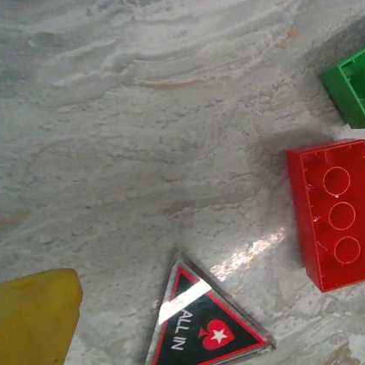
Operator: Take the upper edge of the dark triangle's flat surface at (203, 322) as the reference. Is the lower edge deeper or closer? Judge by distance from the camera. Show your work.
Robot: Normal (right, down, forward): (-0.02, 0.13, -0.99)
Result: deeper
